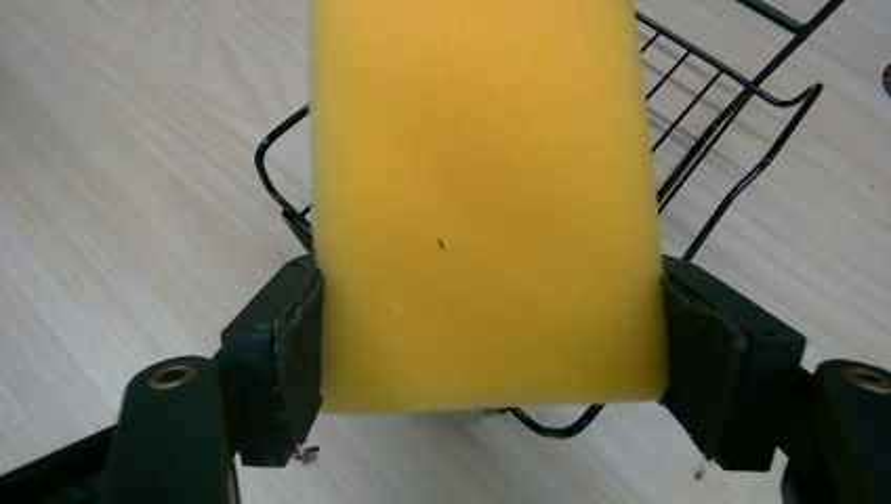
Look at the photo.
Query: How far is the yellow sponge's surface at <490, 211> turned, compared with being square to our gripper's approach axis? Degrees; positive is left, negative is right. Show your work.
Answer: Normal (right, down, forward): (-0.01, -0.07, -1.00)
Fingers: (-0.01, -0.31, 0.95)
Result: 1
